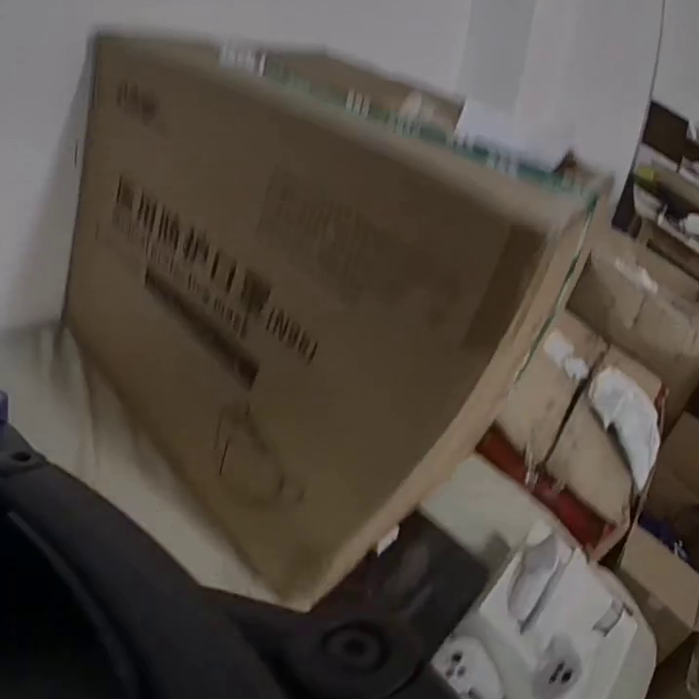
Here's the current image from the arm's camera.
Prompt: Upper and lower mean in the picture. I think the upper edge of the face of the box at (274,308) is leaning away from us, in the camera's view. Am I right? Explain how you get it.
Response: Normal (right, down, forward): x=-0.54, y=0.26, z=-0.80
Result: no

